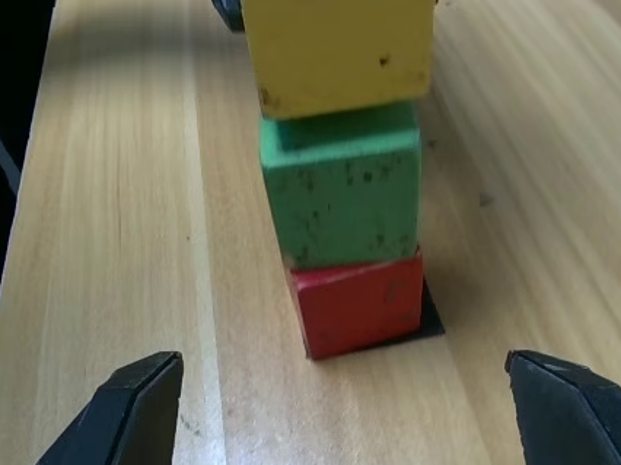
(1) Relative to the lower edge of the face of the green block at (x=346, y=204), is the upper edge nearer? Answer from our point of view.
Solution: Yes
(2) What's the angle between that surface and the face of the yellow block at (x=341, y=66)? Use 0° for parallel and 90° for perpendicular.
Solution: 7°
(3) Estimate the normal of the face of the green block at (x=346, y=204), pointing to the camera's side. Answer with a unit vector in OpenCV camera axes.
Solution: x=0.08, y=0.69, z=-0.72
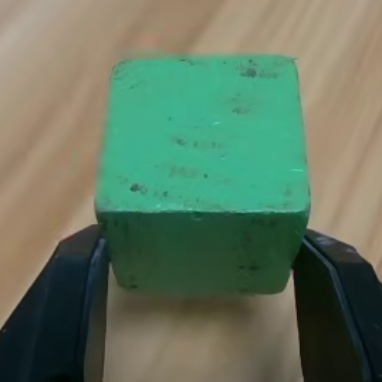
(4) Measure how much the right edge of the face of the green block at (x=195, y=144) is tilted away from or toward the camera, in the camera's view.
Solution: 4° toward
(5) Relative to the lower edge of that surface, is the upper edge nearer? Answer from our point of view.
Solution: No
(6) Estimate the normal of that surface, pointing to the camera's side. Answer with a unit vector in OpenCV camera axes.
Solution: x=-0.06, y=-0.52, z=-0.85
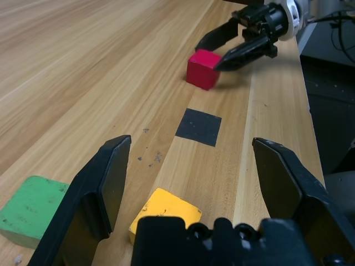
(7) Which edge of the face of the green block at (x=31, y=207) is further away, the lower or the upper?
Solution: Upper
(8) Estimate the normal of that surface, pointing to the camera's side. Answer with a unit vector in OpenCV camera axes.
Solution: x=0.11, y=-0.70, z=-0.71
